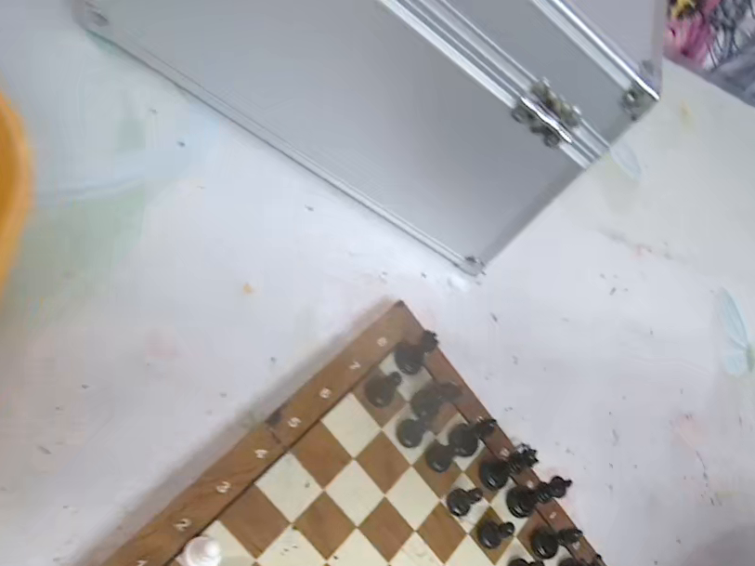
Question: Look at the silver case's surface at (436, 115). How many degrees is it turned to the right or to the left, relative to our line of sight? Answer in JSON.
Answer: {"direction": "left", "degrees": 14}

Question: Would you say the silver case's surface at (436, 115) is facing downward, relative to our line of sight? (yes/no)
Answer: yes

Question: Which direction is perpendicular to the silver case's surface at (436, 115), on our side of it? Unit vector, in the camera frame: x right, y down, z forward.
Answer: [-0.23, 0.76, -0.60]

